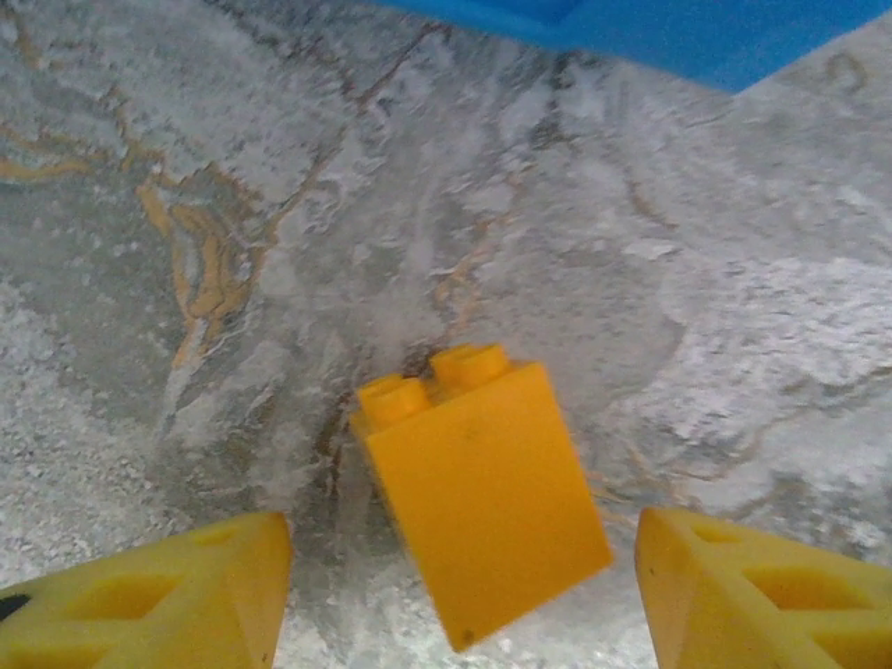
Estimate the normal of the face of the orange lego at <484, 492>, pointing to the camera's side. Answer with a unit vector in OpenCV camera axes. x=0.26, y=-0.03, z=-0.96
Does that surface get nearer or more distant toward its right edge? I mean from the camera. More distant
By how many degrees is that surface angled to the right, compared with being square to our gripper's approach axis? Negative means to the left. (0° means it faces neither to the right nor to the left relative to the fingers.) 19
